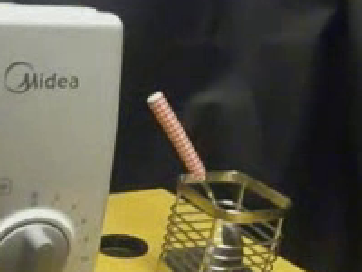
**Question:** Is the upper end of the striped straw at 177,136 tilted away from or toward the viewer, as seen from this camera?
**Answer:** Toward.

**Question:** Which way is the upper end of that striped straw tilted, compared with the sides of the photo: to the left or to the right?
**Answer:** Left.

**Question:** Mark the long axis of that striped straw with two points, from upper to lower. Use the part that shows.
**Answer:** 152,93 and 200,179

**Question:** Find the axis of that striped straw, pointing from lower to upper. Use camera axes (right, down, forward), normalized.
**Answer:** [-0.45, -0.86, -0.22]

